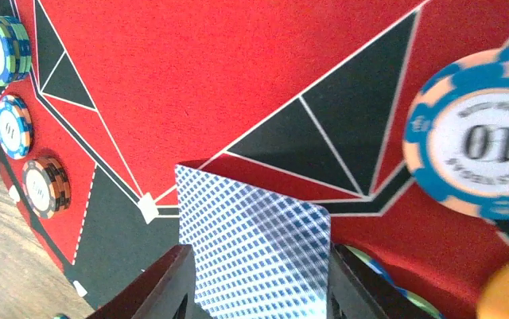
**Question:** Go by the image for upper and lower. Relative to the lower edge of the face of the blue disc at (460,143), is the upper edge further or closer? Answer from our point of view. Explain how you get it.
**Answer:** Normal (right, down, forward): [-0.54, 0.20, -0.82]
Result: closer

